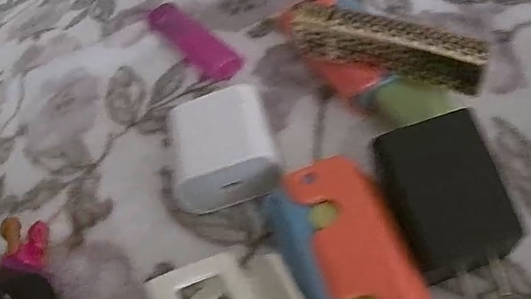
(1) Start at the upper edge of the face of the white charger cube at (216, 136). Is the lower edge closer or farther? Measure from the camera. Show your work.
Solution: Normal (right, down, forward): [-0.23, -0.57, -0.79]
Result: Closer.
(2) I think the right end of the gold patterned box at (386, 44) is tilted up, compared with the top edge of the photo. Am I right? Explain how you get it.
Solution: Ends: right (485, 71); left (286, 25)
Result: No.
